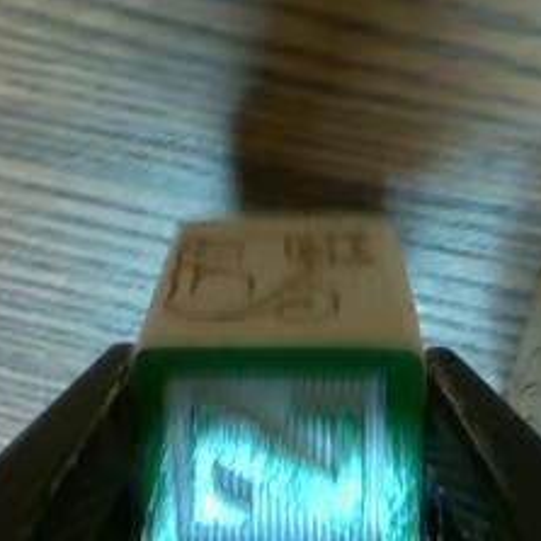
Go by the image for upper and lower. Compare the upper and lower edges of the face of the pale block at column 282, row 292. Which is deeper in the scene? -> Upper.
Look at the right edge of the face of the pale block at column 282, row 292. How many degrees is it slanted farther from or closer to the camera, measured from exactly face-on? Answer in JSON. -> {"direction": "closer", "degrees": 1}
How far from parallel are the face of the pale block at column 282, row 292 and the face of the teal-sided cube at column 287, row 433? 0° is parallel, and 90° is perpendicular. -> 81 deg.
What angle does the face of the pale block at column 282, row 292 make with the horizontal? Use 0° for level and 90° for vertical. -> 82 deg.
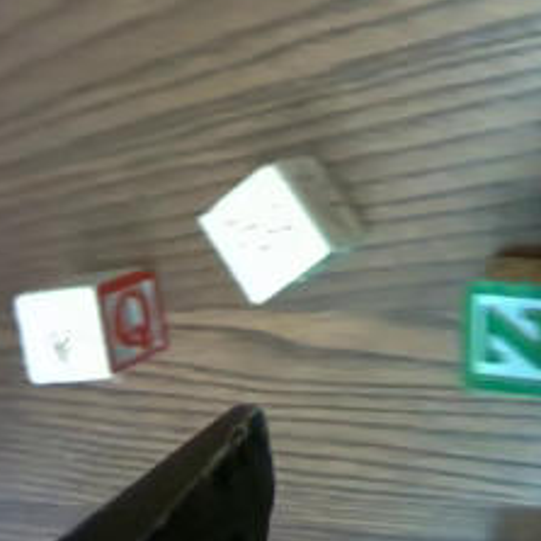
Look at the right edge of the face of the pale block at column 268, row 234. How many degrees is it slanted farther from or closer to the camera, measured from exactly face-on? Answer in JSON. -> {"direction": "closer", "degrees": 30}
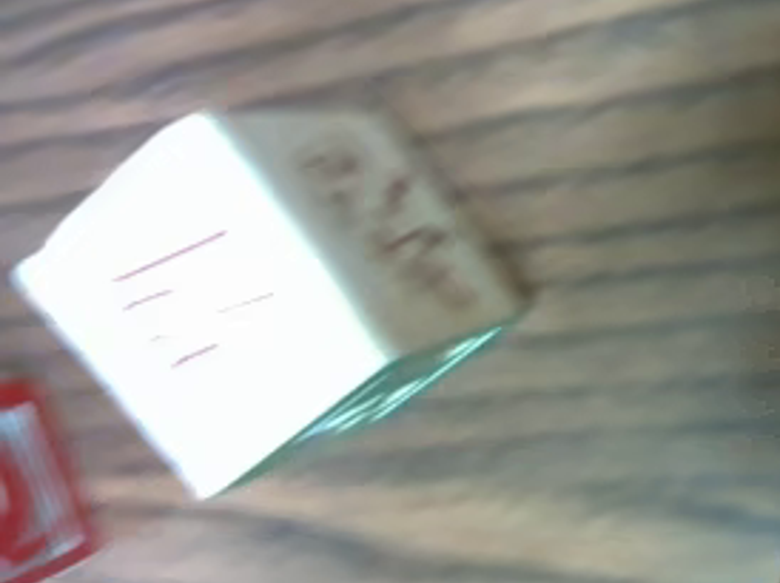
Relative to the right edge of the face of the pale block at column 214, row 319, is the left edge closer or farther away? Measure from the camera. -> Farther away.
